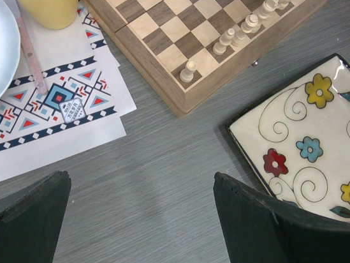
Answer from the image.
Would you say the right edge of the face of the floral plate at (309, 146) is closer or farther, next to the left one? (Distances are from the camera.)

Farther

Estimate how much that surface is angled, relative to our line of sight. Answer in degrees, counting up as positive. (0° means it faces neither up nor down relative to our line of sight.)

12

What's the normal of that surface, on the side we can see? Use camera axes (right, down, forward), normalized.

(0.20, -0.23, -0.95)

